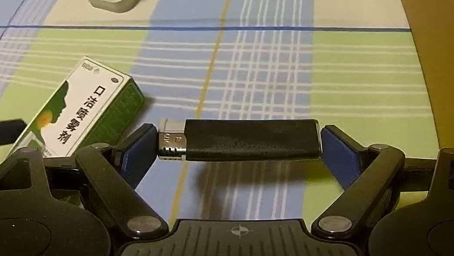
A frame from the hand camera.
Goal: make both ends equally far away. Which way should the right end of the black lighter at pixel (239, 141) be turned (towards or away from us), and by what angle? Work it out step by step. Ends: right (321, 138); left (157, 141)
Axis, left to right (right, down, forward): x=1.00, y=-0.01, z=0.00
Result: turn it towards us by 2 deg
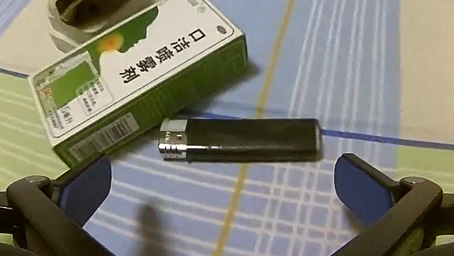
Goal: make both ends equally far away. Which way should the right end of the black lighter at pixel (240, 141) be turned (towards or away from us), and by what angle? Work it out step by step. Ends: right (322, 140); left (157, 140)
Axis, left to right (right, down, forward): x=0.99, y=0.00, z=-0.11
Result: turn it away from us by 5 deg
